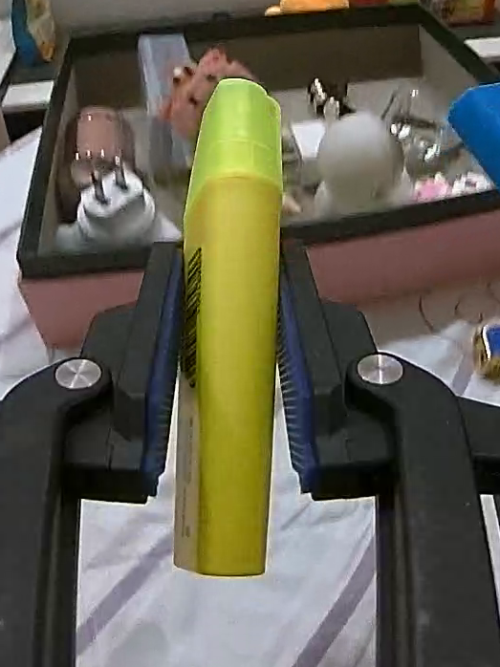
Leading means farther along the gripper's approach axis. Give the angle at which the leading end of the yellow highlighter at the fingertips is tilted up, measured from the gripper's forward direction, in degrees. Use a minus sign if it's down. 41
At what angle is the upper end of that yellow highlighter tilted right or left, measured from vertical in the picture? Right by 2 deg
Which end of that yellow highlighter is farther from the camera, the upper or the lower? The upper end
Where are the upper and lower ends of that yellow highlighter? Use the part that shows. (238, 78) and (220, 577)
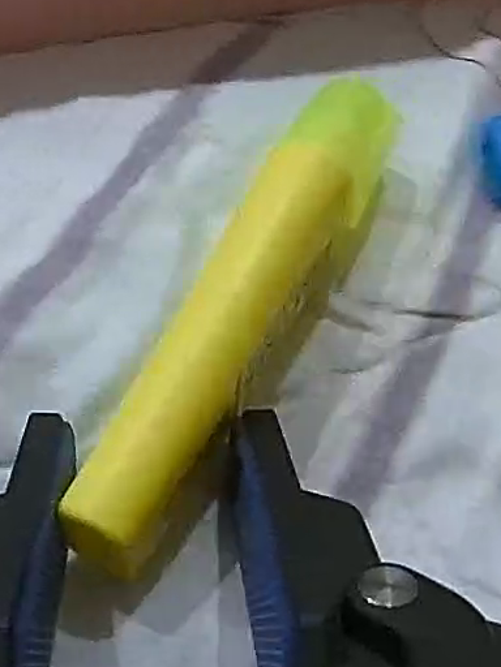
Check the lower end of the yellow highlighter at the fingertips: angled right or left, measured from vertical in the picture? Left
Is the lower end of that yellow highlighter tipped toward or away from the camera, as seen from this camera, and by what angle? Toward the camera by 32 deg
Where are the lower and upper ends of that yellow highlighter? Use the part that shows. (70, 549) and (382, 92)
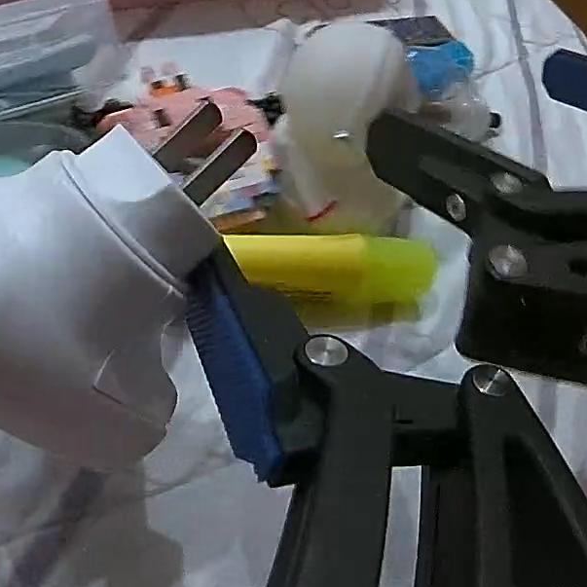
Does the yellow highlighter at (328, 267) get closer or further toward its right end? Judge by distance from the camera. Further
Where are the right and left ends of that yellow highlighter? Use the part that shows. (435, 275) and (220, 256)
